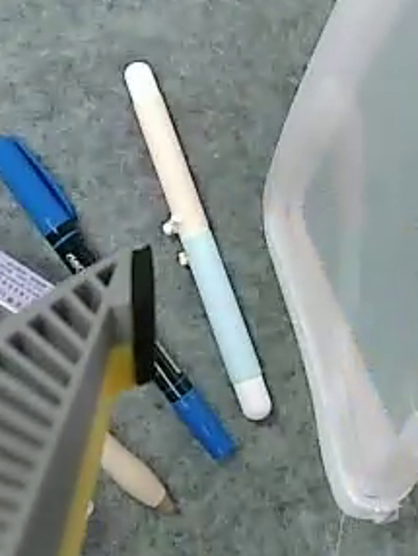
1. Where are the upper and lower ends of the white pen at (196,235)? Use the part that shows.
(135,62) and (261,419)
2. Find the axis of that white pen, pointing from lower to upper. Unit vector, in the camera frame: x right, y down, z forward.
(-0.34, -0.94, 0.04)
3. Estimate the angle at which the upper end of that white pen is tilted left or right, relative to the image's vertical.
left by 19 deg
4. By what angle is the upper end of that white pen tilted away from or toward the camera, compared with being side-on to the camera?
away from the camera by 5 deg
